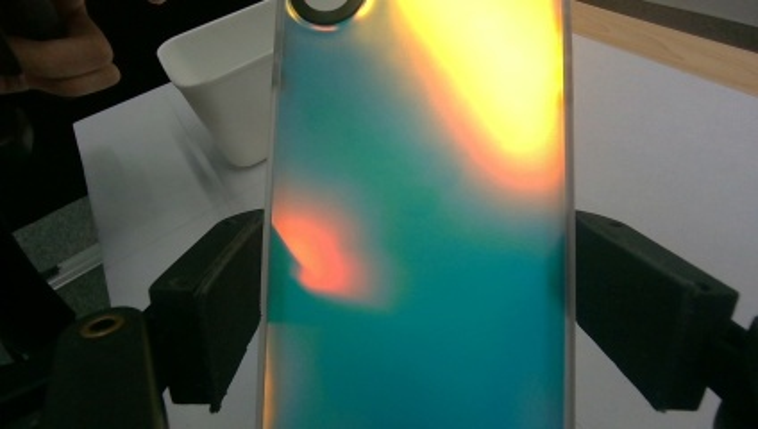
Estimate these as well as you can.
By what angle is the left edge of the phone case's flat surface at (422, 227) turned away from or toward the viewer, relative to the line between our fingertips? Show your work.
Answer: Normal (right, down, forward): (-0.05, -0.08, -1.00)
Line between the fingertips: (1.00, 0.01, 0.01)
Result: 3° away from the viewer
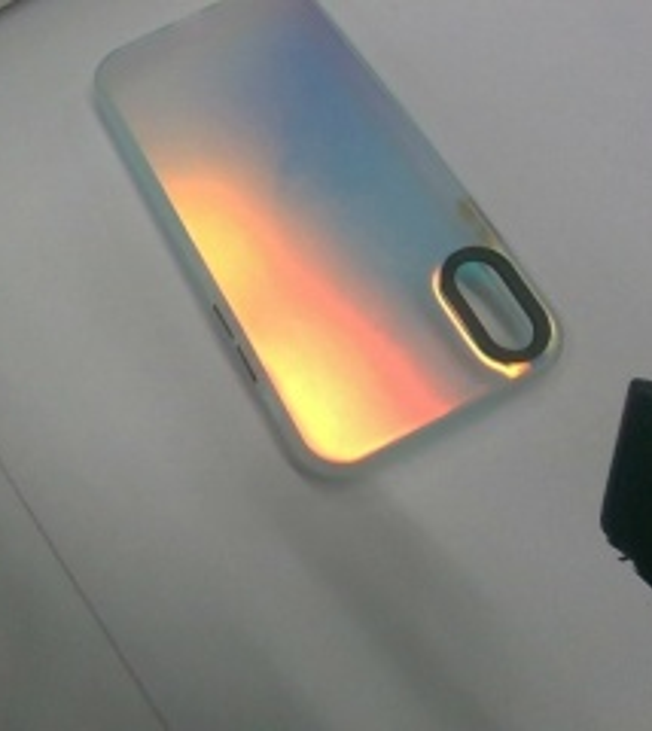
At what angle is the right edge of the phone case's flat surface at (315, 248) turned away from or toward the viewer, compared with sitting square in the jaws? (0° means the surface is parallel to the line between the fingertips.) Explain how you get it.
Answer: Normal (right, down, forward): (0.10, -0.35, -0.93)
Line between the fingertips: (0.99, 0.01, 0.17)
Result: 4° toward the viewer
